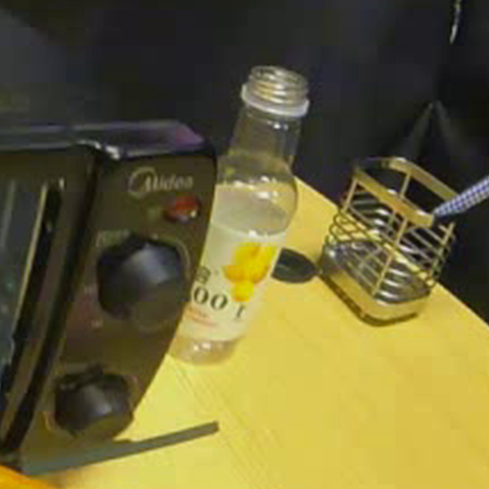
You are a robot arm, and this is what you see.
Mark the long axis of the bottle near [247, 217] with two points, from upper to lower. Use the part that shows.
[277, 66] and [200, 364]

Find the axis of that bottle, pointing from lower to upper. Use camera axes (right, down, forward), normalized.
[0.24, -0.93, -0.28]

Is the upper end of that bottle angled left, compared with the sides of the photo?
No

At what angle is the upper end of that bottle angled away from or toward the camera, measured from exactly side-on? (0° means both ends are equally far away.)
Toward by 15 degrees

